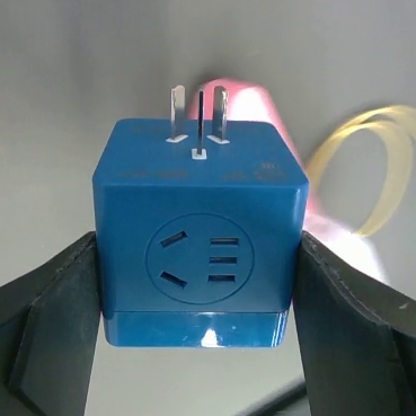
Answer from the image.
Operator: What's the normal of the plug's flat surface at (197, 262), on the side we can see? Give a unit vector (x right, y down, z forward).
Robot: x=0.06, y=0.50, z=-0.87
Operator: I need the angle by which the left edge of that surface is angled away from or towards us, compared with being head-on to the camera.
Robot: towards by 3 degrees
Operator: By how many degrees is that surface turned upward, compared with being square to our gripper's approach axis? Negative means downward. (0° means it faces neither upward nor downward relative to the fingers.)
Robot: 23
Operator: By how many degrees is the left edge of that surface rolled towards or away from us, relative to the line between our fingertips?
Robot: towards by 3 degrees
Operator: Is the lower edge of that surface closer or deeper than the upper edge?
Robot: deeper
